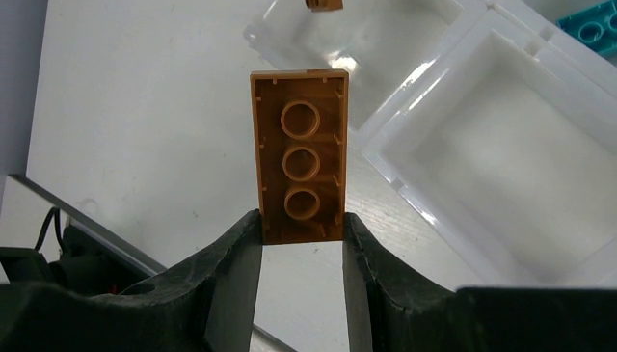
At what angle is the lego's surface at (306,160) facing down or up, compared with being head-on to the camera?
22 degrees down.
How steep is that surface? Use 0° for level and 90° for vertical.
41 degrees.
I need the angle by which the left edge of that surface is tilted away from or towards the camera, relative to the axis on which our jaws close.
7 degrees towards.
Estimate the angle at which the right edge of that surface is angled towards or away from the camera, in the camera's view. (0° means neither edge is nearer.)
5 degrees away.
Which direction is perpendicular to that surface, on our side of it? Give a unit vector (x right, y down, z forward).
[0.09, 0.42, -0.90]
